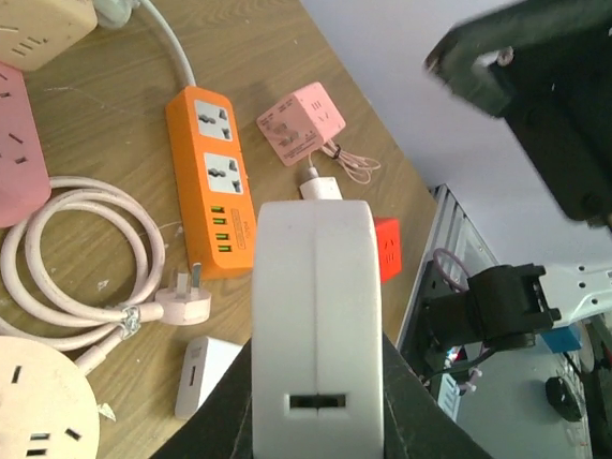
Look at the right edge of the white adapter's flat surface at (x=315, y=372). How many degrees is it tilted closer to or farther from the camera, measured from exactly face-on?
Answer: 0°
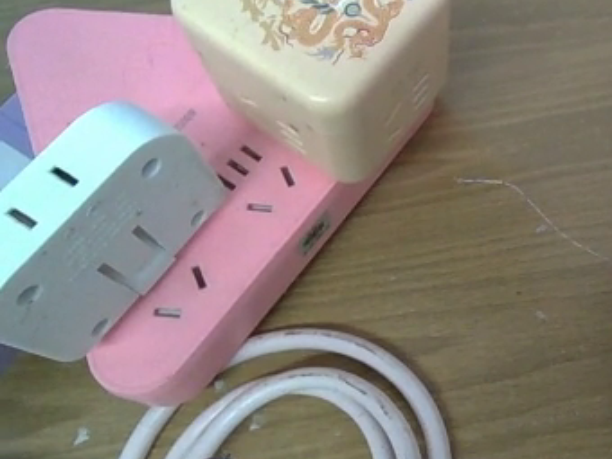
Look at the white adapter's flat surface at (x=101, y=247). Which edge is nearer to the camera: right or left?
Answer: the left edge
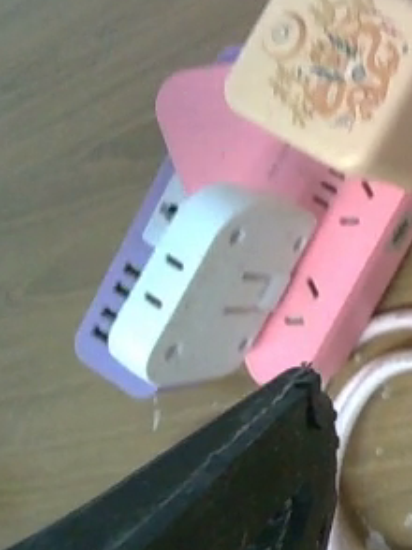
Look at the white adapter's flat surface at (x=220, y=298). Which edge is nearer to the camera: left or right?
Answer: the left edge
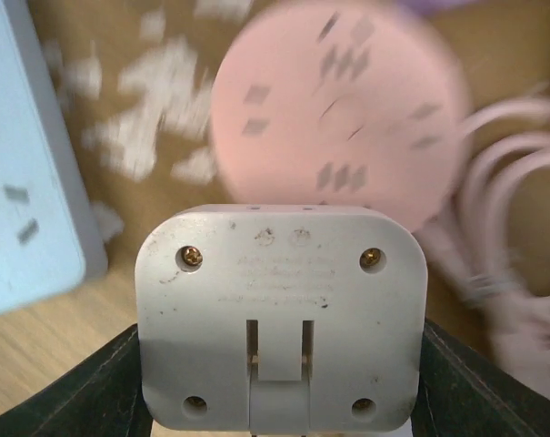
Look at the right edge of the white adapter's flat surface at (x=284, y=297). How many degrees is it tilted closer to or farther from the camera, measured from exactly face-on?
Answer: farther from the camera by 2°
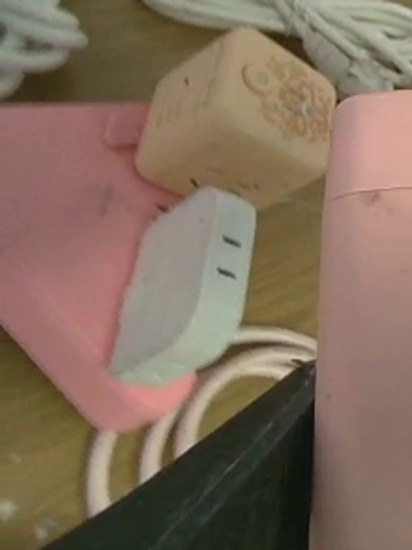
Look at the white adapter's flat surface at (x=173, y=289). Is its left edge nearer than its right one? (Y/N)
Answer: N
